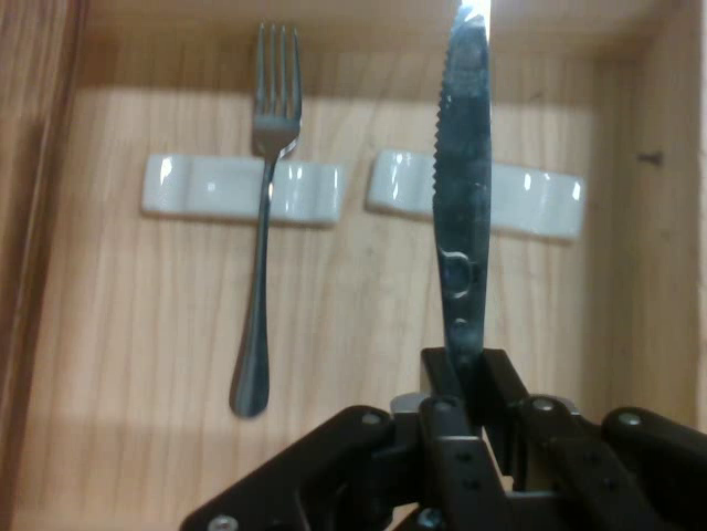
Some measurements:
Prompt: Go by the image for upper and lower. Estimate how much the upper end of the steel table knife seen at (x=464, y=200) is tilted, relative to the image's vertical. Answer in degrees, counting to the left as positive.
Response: -1

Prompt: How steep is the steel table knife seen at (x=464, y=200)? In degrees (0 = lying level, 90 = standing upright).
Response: 13°.

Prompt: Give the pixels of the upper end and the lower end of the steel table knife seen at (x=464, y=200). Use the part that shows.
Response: (x=469, y=0) and (x=460, y=388)

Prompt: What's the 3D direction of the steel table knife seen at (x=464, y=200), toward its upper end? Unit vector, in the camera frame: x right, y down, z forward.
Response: (0.01, -1.00, -0.07)

